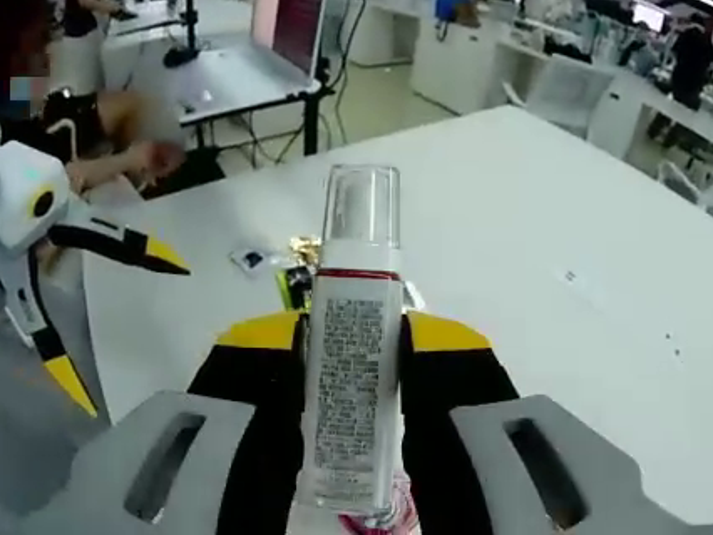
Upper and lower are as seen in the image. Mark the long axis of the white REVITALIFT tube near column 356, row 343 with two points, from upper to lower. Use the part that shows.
column 362, row 166 and column 349, row 514

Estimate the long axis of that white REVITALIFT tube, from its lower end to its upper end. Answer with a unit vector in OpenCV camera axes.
(0.04, -0.98, 0.19)

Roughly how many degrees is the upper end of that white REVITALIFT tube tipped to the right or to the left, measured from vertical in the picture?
2 degrees right.

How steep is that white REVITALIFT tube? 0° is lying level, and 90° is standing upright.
31 degrees.

